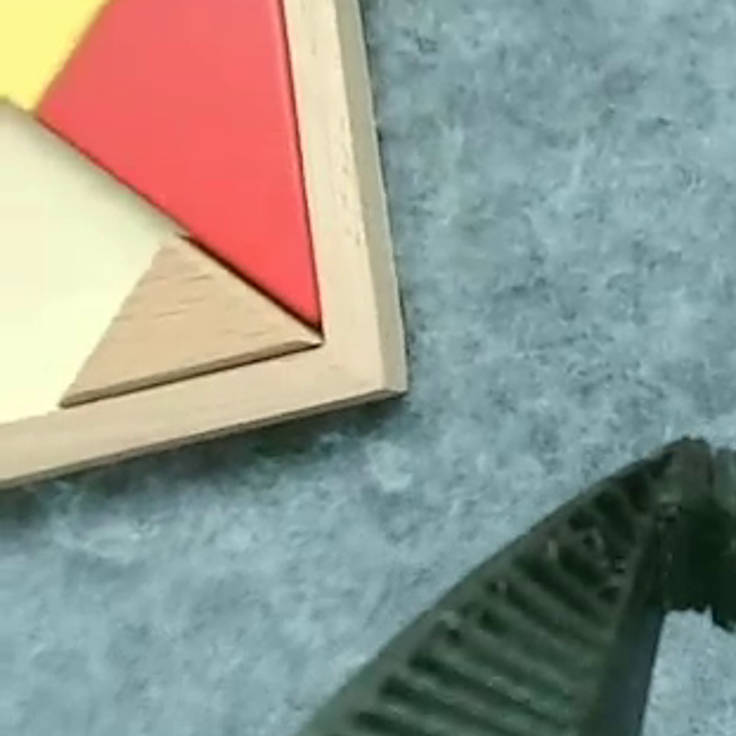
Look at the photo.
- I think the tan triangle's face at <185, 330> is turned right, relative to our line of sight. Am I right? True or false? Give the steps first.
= Normal (right, down, forward): [-0.52, -0.03, -0.85]
Result: false
